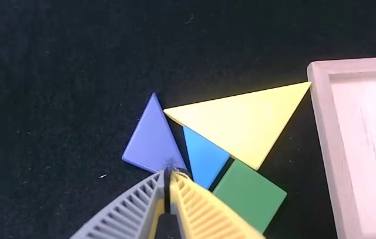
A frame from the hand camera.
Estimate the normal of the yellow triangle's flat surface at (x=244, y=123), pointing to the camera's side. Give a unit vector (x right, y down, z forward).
(-0.02, -0.31, -0.95)
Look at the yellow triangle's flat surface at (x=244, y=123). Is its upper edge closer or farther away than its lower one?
Farther away.
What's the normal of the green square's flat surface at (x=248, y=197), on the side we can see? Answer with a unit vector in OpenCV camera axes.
(0.00, -0.29, -0.96)
